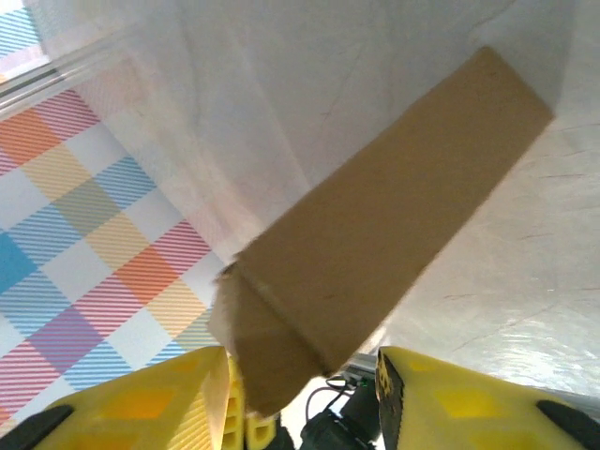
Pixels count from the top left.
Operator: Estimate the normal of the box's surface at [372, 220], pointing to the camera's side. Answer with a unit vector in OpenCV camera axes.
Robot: x=0.22, y=-0.27, z=-0.94
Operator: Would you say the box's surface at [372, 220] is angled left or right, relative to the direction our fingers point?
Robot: right
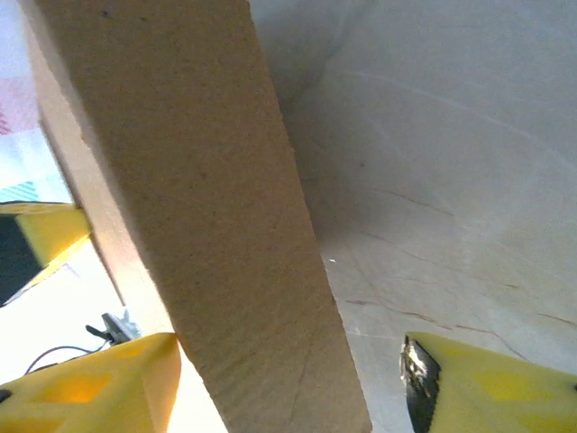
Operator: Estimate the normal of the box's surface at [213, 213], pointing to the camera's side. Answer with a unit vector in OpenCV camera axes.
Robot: x=0.51, y=0.17, z=-0.85
